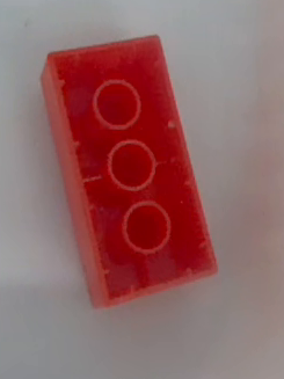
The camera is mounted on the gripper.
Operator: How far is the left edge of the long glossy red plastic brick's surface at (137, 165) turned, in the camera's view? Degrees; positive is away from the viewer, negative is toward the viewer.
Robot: -8
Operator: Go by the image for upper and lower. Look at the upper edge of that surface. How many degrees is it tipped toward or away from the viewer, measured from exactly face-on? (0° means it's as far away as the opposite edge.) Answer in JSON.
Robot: {"direction": "away", "degrees": 9}
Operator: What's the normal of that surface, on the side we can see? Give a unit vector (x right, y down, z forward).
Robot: x=0.14, y=-0.12, z=-0.98
